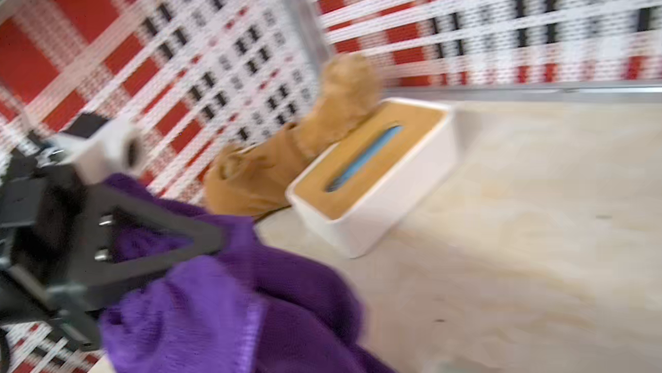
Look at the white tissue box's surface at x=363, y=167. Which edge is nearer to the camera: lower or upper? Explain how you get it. Normal (right, down, forward): [-0.42, -0.74, -0.52]
Result: the lower edge
